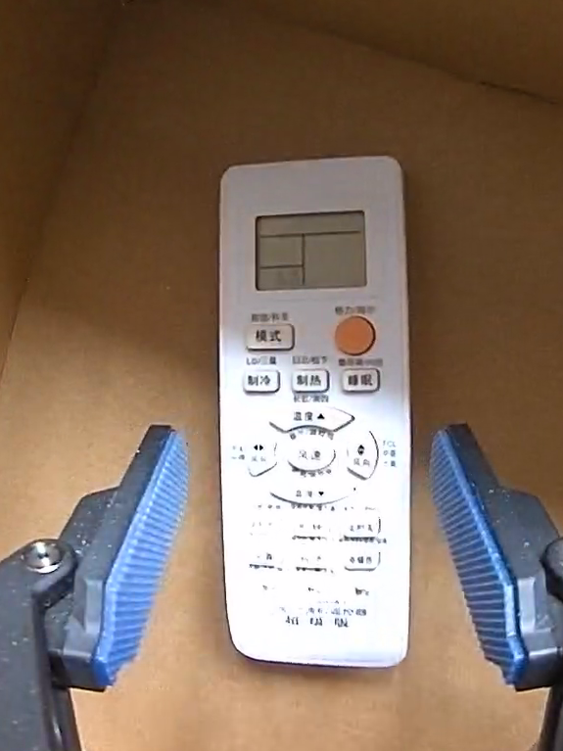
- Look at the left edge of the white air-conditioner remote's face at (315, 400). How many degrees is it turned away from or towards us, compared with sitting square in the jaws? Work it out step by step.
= Normal (right, down, forward): (-0.23, 0.03, -0.97)
Line between the fingertips: (1.00, 0.01, -0.05)
Result: away by 10 degrees
